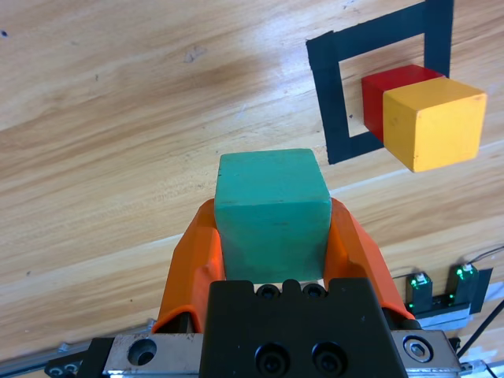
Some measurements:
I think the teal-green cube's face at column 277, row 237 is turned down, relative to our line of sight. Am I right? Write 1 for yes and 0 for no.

1

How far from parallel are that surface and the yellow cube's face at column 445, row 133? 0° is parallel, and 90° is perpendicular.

3°.

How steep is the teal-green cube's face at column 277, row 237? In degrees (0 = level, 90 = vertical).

4°.

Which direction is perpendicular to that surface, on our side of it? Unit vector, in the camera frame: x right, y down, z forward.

(0.01, 0.52, -0.85)

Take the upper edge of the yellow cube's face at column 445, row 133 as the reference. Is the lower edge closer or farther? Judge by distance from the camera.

Farther.

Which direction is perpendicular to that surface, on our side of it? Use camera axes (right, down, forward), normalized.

(0.06, 0.52, -0.85)

